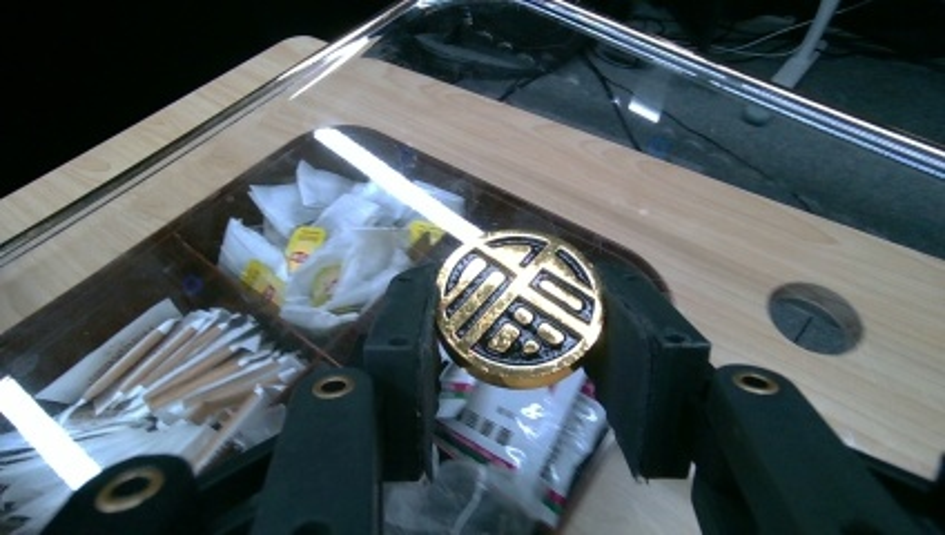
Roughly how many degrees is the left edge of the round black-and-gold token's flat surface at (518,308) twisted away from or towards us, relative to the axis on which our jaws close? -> 5° away
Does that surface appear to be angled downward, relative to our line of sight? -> no
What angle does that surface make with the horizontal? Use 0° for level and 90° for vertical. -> 10°
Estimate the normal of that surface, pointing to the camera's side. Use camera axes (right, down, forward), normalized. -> [-0.08, -0.47, -0.88]
